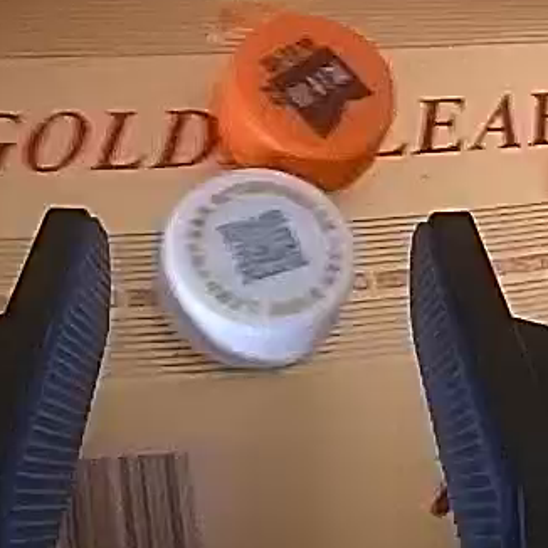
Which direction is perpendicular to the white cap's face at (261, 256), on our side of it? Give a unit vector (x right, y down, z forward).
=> (0.15, -0.38, -0.91)
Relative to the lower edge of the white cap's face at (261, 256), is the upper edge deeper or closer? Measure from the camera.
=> Deeper
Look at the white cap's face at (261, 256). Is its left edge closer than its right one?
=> Yes
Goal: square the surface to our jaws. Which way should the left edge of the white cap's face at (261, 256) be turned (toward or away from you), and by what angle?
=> Turn it away from me by 7°
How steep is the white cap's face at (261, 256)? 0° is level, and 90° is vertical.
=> 2°
